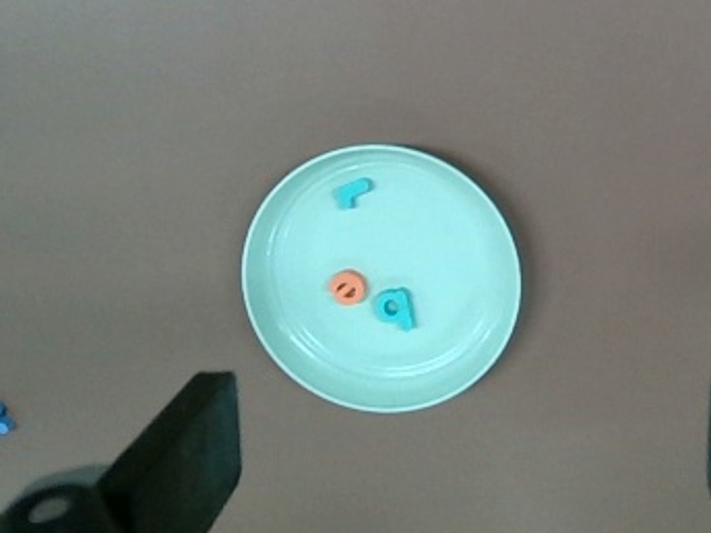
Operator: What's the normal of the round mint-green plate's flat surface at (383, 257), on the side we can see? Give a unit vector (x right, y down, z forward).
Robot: (-0.22, 0.32, -0.92)
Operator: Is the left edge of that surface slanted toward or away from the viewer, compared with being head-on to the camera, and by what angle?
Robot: 11° away from the viewer
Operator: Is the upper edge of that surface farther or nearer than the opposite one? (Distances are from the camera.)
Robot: nearer
